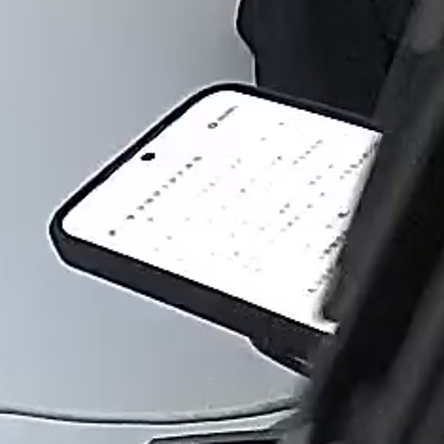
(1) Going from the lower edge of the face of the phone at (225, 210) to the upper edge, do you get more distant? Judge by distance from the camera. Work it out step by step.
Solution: Normal (right, down, forward): x=-0.19, y=-0.77, z=-0.61
Result: yes
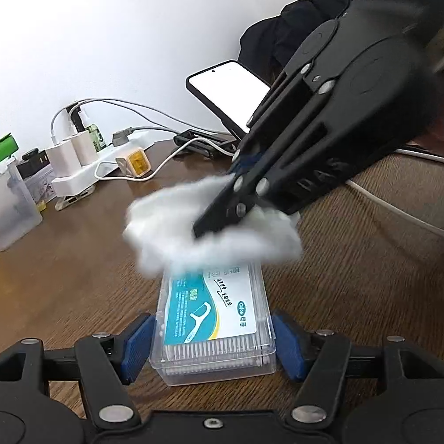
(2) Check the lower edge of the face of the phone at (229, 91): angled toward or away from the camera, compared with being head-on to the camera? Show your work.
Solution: Normal (right, down, forward): x=0.09, y=-0.44, z=-0.89
Result: toward the camera
